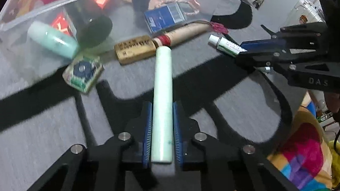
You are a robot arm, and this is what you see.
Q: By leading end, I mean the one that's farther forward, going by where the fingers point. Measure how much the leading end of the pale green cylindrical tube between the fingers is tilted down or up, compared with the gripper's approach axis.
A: 37° up
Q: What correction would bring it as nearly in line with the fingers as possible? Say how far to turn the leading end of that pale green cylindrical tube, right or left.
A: Turn it 1° left
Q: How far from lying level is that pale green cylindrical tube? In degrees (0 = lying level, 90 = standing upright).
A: 0°
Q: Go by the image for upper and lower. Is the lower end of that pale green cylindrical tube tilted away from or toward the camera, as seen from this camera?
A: Toward the camera
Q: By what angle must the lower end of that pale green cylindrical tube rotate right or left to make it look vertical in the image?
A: 0°
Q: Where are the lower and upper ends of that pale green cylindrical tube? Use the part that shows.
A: x=162, y=163 and x=163, y=46
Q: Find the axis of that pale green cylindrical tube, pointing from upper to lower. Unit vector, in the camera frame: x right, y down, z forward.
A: (0.02, 0.89, -0.46)
